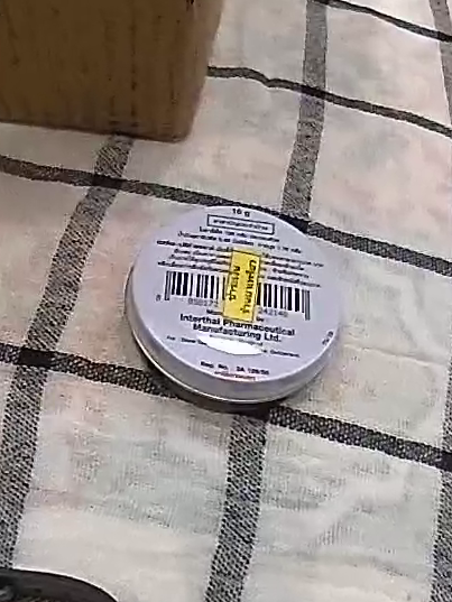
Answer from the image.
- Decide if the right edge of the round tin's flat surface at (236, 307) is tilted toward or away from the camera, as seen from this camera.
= away
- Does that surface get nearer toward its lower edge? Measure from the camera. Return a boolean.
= true
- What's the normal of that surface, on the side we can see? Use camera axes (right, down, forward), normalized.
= x=0.14, y=-0.51, z=-0.85
